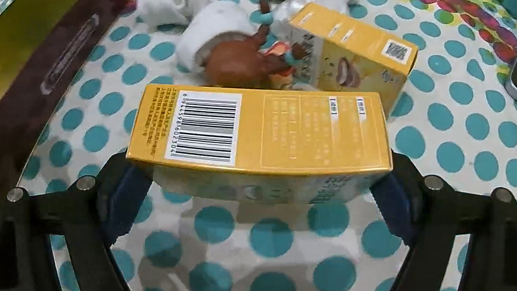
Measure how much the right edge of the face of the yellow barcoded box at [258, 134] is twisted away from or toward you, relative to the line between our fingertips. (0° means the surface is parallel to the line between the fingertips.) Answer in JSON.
{"direction": "toward", "degrees": 3}
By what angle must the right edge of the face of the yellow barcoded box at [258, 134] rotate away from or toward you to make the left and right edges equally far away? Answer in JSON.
{"turn": "away", "degrees": 3}
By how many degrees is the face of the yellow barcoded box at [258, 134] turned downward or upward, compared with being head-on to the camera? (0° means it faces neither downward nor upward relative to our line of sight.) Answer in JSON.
{"direction": "up", "degrees": 23}
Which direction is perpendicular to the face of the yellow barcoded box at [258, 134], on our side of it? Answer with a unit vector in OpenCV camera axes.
x=-0.04, y=-0.35, z=-0.94
